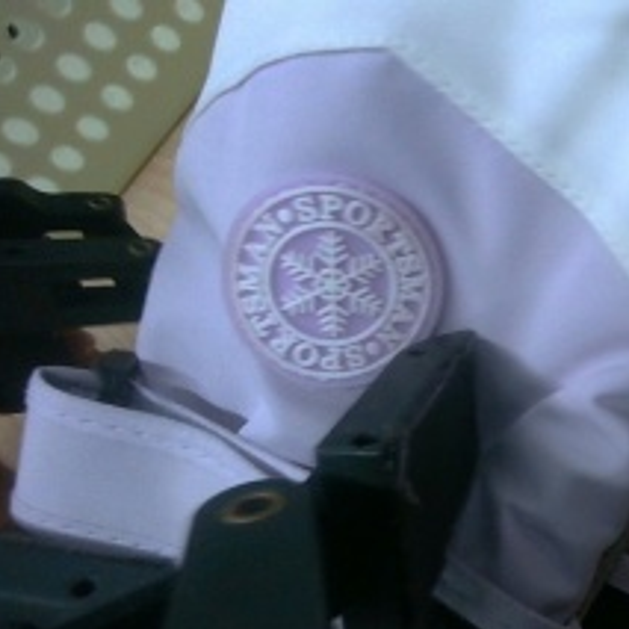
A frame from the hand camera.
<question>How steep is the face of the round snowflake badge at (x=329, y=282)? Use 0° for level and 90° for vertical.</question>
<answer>43°</answer>
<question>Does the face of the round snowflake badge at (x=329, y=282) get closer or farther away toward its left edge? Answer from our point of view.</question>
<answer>farther away</answer>
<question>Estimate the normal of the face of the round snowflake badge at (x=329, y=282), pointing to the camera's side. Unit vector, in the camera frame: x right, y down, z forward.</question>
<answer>(-0.27, 0.04, -0.96)</answer>
